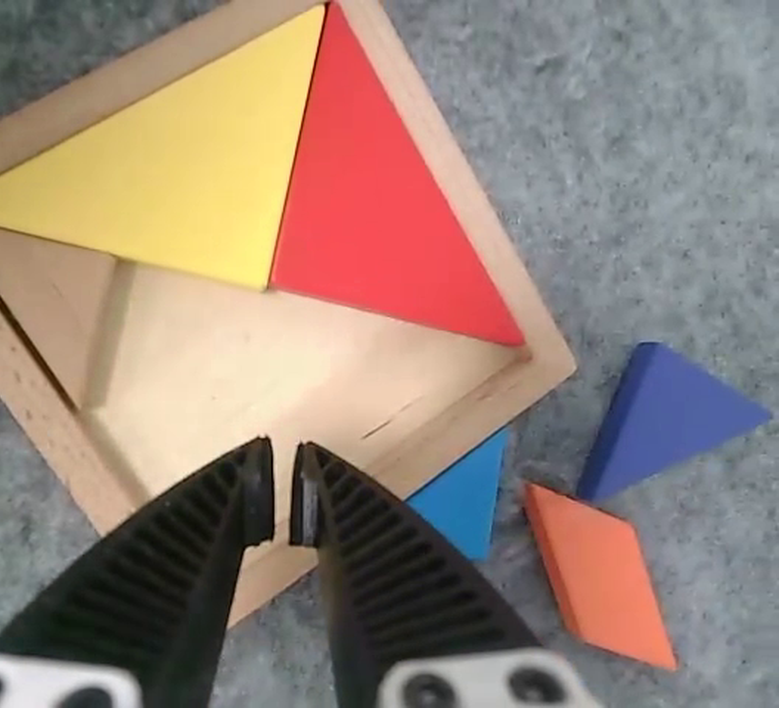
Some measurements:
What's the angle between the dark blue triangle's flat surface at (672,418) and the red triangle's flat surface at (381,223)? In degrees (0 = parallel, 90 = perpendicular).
2°

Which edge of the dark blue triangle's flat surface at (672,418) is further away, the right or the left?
the right edge

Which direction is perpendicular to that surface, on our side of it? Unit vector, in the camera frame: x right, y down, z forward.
x=0.34, y=0.02, z=-0.94

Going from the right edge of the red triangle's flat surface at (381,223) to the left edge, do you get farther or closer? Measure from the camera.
closer

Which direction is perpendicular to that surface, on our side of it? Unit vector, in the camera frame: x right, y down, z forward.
x=0.37, y=0.01, z=-0.93

